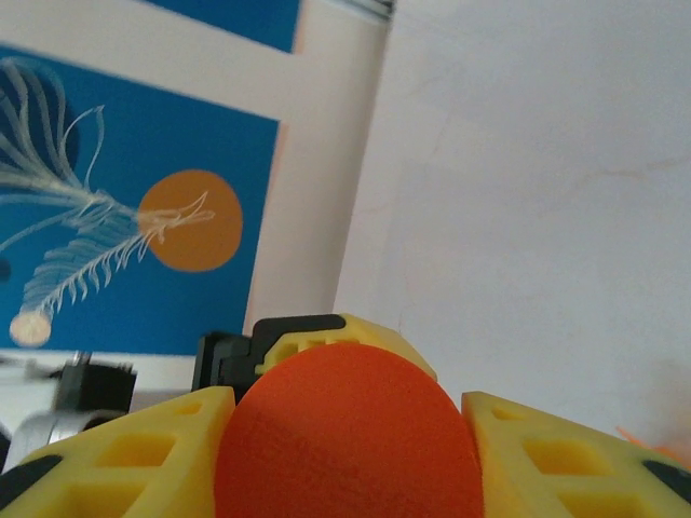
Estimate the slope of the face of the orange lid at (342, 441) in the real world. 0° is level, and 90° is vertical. 62 deg.
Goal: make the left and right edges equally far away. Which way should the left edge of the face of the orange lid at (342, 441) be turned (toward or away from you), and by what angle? 0 deg.
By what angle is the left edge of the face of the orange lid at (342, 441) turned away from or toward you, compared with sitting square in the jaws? 0 deg.
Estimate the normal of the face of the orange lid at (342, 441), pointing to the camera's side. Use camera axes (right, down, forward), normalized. [0.00, -0.39, -0.92]
